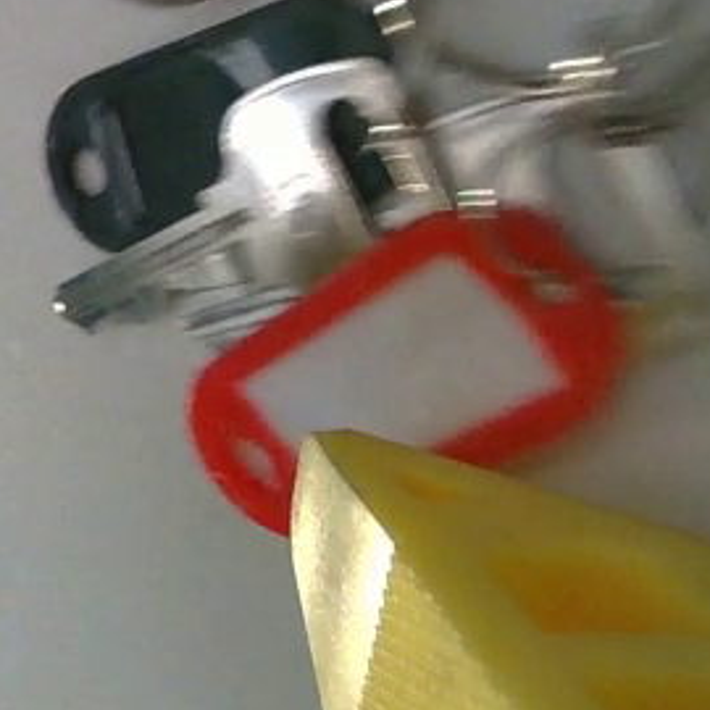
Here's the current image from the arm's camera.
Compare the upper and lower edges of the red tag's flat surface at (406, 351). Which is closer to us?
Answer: Upper.
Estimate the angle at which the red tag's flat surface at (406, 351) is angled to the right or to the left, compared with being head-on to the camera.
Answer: 24 degrees left.
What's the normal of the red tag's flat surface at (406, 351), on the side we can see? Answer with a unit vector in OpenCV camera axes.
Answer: (-0.40, 0.43, -0.81)
